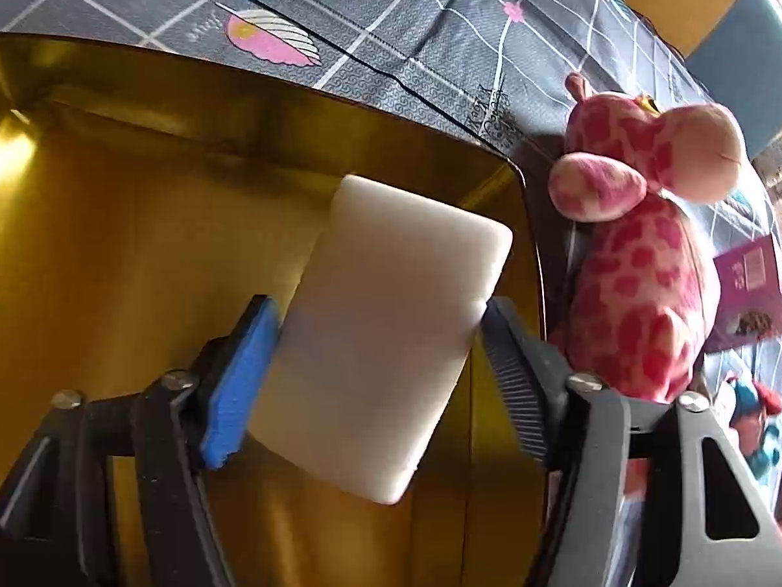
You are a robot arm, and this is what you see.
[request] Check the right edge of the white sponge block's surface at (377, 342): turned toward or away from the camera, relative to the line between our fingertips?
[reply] toward
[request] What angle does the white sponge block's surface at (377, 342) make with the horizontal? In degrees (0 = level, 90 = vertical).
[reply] 31 degrees
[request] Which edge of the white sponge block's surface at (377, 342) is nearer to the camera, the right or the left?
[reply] right
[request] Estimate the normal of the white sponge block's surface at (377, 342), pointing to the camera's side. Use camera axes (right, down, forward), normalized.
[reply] x=-0.11, y=-0.09, z=-0.99
